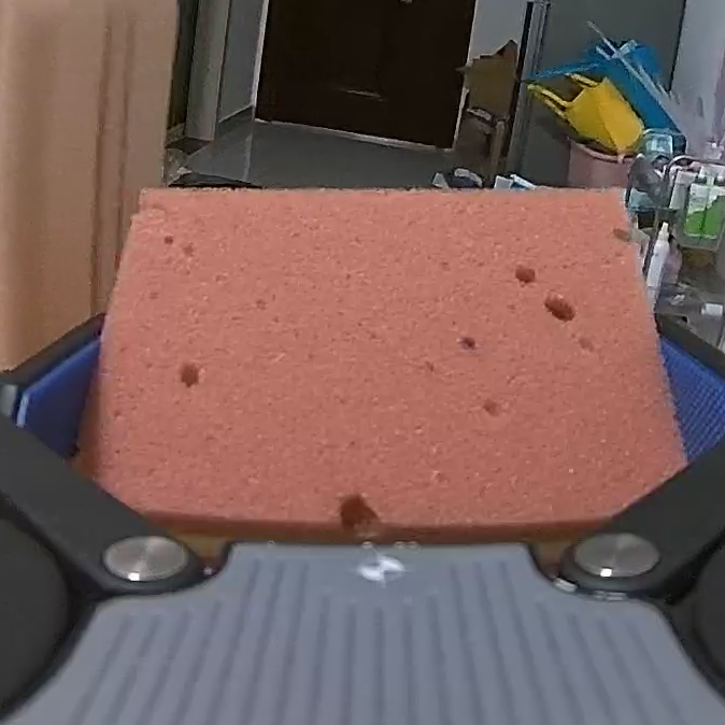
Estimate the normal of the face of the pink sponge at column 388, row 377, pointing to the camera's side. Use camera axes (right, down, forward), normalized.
[-0.01, -0.53, -0.85]

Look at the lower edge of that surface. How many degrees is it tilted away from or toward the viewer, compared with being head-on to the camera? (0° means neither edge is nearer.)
Toward by 31°.

